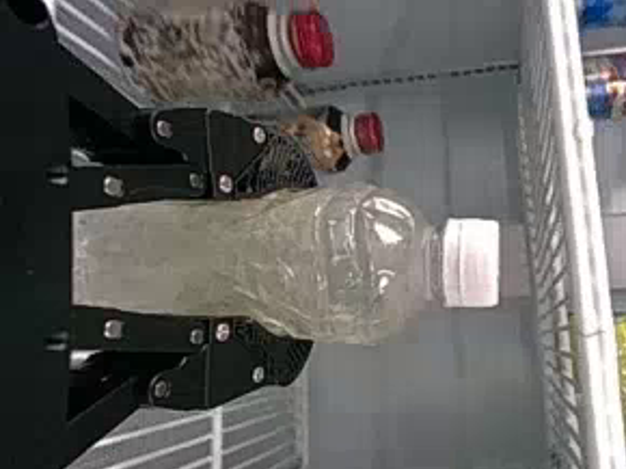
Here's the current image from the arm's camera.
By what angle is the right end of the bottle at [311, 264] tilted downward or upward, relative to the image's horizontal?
Down by 2°.
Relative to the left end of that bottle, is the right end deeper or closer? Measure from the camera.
Closer.
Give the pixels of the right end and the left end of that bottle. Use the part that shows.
[498, 270] and [72, 256]
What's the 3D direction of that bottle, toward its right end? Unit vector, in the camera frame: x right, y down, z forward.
[0.99, 0.03, -0.17]
